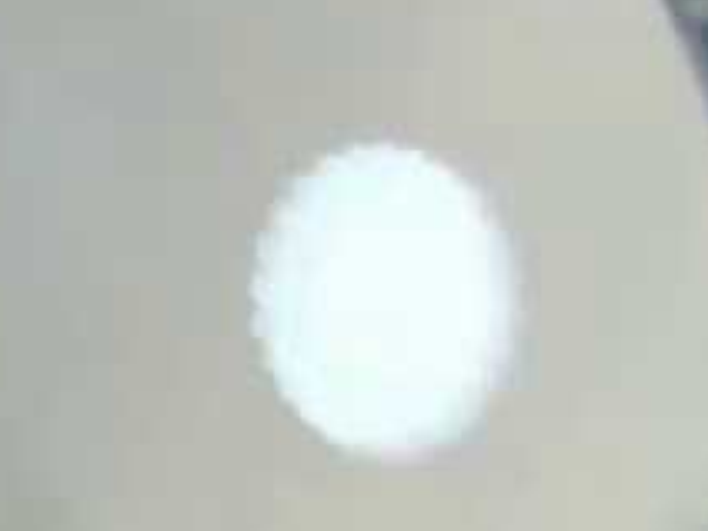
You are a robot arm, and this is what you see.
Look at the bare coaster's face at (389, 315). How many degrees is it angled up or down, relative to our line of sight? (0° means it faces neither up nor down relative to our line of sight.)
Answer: 5° down
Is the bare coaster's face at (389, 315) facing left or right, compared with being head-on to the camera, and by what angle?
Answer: 34° right
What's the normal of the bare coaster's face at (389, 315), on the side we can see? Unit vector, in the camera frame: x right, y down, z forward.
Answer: [0.54, 0.04, -0.84]
